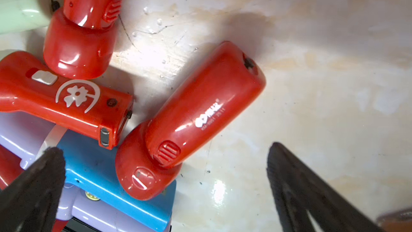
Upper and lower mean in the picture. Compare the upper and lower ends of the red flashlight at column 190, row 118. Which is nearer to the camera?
upper

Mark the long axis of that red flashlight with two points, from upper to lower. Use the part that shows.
column 250, row 58 and column 122, row 186

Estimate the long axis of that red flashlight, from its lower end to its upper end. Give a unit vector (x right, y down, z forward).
(0.67, -0.59, -0.46)

